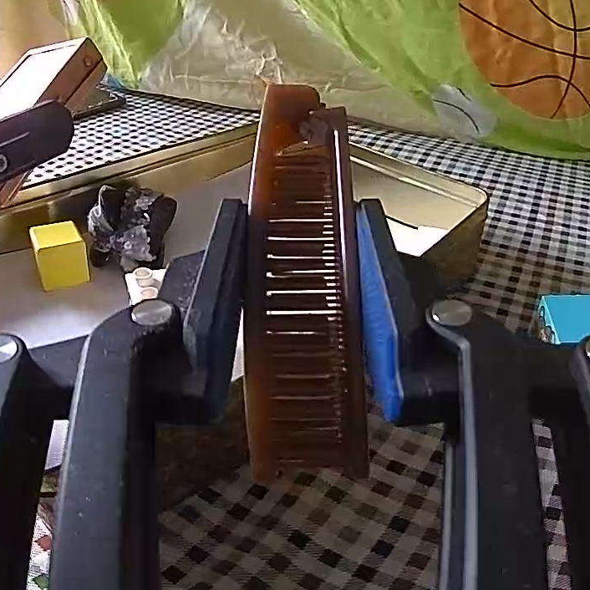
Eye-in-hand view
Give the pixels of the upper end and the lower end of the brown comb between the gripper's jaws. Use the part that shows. 298,84 and 305,483
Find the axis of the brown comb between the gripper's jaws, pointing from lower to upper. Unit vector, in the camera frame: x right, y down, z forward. [-0.01, -0.97, 0.26]
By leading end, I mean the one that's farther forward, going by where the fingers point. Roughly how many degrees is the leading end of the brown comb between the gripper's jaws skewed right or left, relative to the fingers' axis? 1° left
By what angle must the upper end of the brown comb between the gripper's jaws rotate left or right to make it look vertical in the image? turn it 1° right
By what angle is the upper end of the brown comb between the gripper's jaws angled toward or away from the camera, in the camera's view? 19° away
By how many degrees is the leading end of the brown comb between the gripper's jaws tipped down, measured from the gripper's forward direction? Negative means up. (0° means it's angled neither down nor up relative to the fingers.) -36
